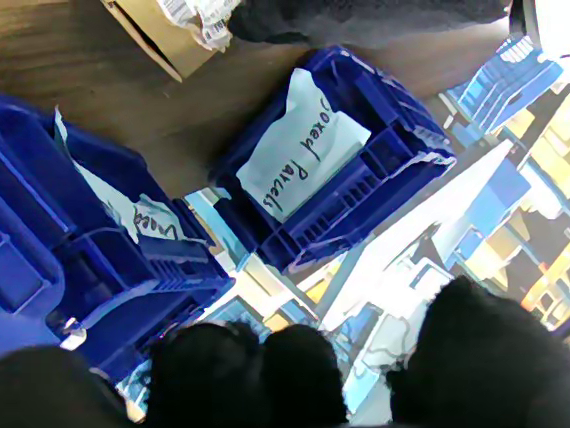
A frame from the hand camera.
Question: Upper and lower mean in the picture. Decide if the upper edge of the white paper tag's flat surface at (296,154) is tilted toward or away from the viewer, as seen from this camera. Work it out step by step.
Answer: Normal (right, down, forward): (-0.36, 0.25, -0.90)
Result: Toward the viewer

